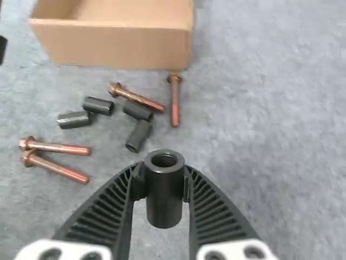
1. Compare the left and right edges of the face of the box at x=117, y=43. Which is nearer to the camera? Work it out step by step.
Normal (right, down, forward): x=-0.07, y=0.87, z=-0.49
Result: The right edge.
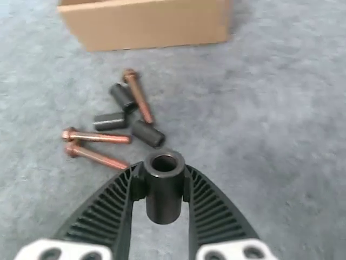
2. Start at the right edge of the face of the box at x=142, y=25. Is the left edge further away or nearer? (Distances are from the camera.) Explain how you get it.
Normal (right, down, forward): x=-0.09, y=0.92, z=-0.37
Result: Further away.
